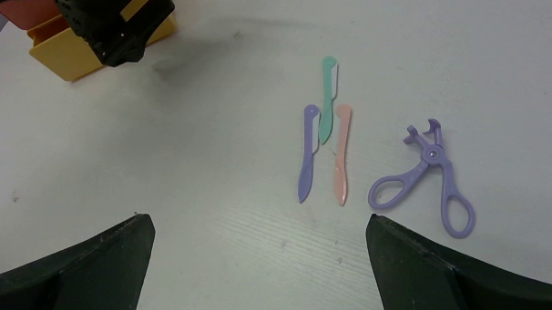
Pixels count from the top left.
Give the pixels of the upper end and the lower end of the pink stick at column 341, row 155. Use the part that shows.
column 345, row 104 and column 338, row 204
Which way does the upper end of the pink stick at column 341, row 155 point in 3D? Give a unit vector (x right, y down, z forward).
(0.13, -0.91, 0.39)
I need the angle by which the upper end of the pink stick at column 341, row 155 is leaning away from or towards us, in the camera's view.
24° away from us
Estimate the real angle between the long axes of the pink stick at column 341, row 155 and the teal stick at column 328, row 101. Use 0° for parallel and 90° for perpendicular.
2°
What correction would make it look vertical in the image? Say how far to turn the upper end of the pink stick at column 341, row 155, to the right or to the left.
turn it 4° to the left
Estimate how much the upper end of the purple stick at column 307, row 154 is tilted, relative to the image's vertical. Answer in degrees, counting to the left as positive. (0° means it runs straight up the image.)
-3
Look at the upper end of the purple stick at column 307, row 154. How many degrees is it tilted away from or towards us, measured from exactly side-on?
25° away from us
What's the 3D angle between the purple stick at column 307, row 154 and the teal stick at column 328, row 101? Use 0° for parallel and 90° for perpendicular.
3°
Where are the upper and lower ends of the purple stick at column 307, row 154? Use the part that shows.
column 310, row 104 and column 304, row 203
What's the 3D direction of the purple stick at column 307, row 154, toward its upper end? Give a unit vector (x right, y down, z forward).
(0.08, -0.91, 0.41)
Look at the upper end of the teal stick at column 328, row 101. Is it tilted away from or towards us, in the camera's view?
away from us
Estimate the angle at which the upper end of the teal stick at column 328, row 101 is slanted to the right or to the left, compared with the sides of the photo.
5° to the right
